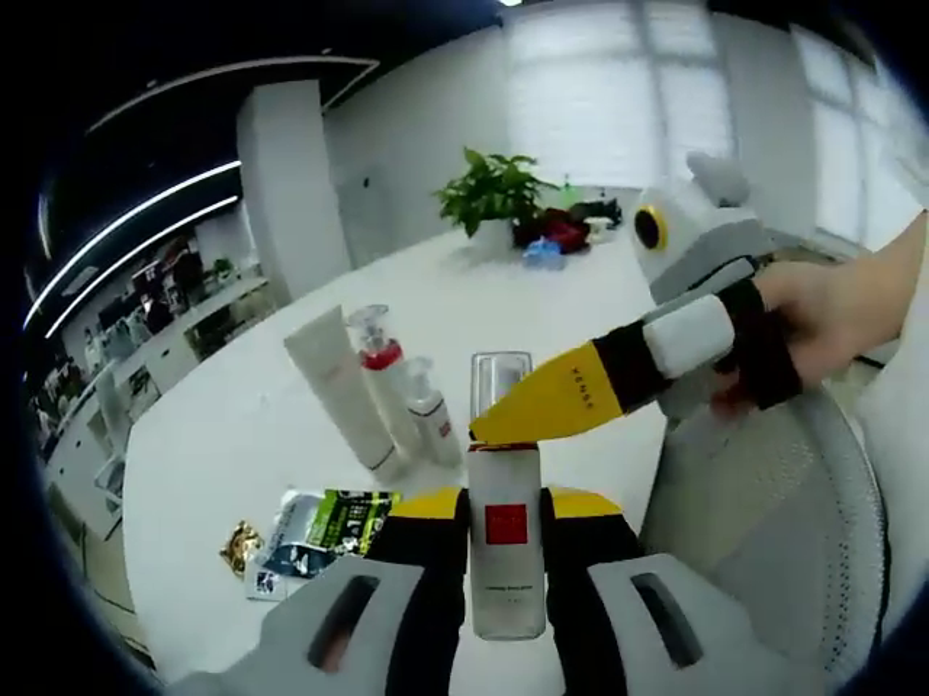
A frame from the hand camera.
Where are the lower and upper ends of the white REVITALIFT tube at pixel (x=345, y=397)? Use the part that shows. (x=388, y=471) and (x=310, y=319)
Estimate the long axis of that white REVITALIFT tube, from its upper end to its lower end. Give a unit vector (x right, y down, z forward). [0.21, 0.86, 0.47]
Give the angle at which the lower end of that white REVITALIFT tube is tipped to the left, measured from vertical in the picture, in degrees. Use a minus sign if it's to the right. -27
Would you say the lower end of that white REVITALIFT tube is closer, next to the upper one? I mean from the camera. No.
